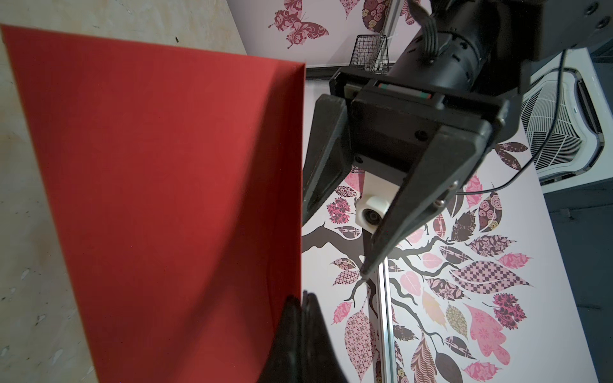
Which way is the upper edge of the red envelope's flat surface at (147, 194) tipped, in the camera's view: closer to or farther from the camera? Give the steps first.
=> Normal (right, down, forward): x=0.25, y=0.42, z=-0.87
Result: Closer.
